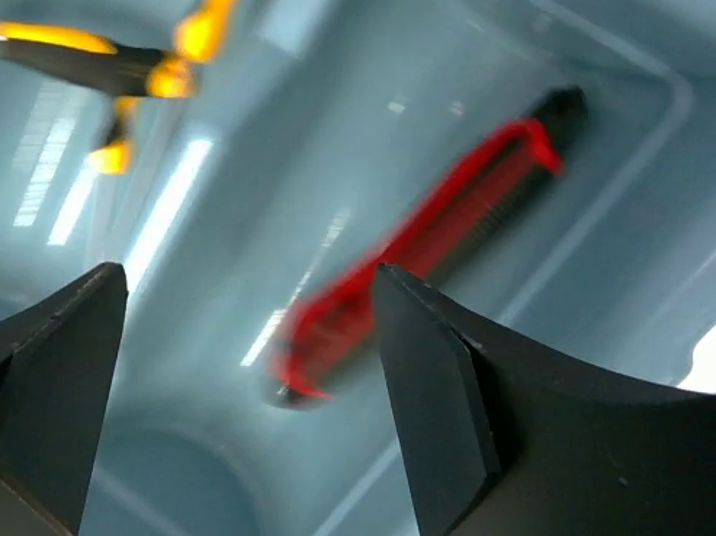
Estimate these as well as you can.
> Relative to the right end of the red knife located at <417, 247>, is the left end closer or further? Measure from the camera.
further
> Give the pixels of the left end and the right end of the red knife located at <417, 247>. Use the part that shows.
<263, 383> and <587, 96>
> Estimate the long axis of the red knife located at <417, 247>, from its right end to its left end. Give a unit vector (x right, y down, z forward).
(-0.71, 0.65, 0.28)
